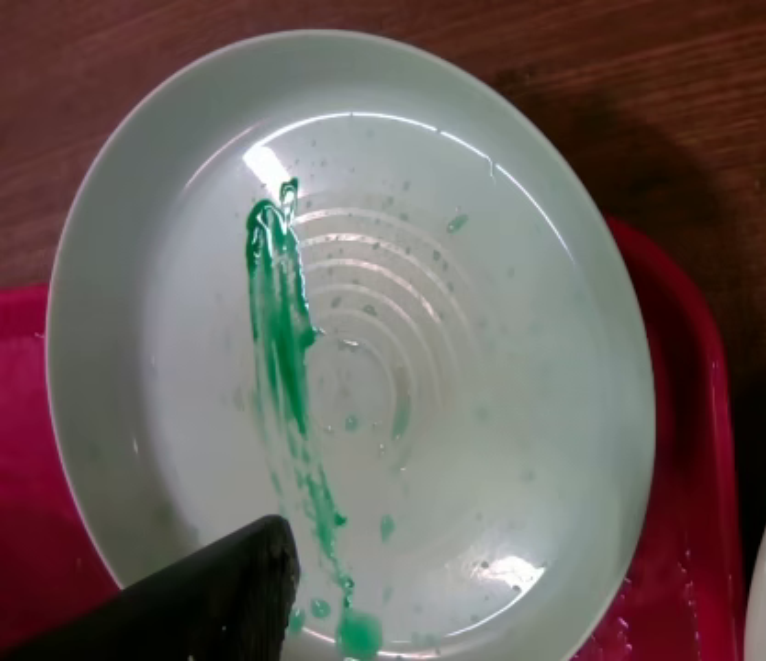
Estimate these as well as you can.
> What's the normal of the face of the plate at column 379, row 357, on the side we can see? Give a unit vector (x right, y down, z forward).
x=-0.56, y=0.11, z=-0.82
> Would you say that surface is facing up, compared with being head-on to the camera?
No.
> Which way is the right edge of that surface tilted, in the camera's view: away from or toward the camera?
Toward.
